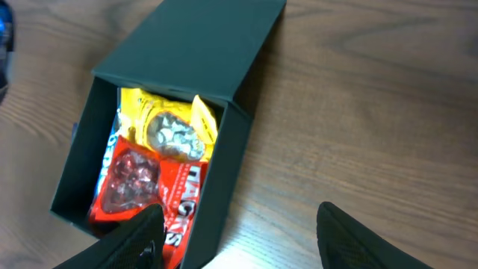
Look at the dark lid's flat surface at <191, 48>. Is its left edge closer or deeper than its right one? Deeper.
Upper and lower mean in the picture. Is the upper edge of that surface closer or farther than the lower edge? Farther.
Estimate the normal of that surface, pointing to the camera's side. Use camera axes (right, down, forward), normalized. x=-0.18, y=-0.58, z=-0.80
